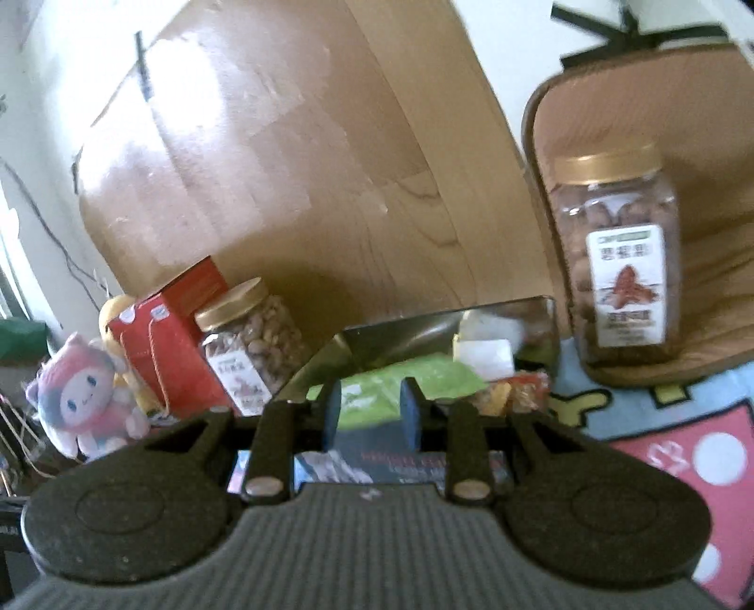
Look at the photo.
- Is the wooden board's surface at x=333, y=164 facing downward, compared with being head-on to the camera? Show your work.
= Normal (right, down, forward): [-0.32, 0.53, -0.78]
Result: Yes.
